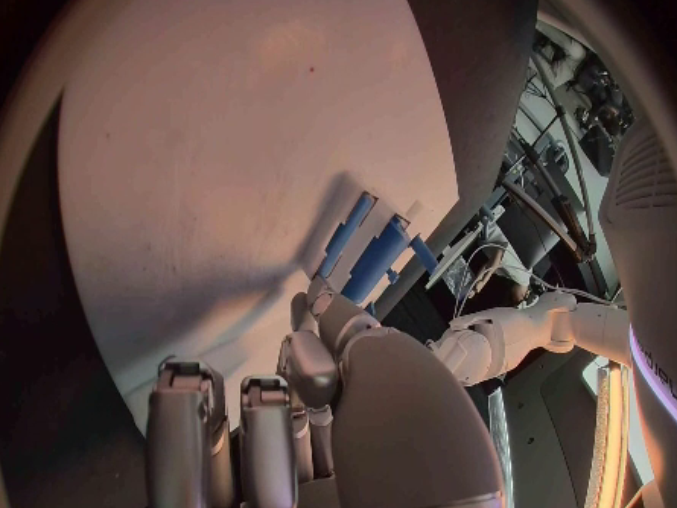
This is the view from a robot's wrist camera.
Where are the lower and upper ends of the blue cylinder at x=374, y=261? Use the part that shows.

x=345, y=297 and x=404, y=224

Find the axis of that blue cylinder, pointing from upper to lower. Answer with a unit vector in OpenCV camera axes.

x=-0.59, y=0.71, z=0.39

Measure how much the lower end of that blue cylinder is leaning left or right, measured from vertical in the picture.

left by 39 degrees

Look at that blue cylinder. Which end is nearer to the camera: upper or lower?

upper

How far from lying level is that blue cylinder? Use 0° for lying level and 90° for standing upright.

3 degrees

